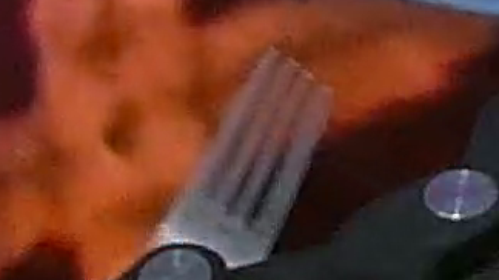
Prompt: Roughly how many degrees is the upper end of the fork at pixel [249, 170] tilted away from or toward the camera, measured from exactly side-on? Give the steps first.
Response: Ends: upper [300, 65]; lower [200, 275]
Axis, lower to upper (right, down, forward): x=0.46, y=-0.89, z=0.03
Result: 0 deg.

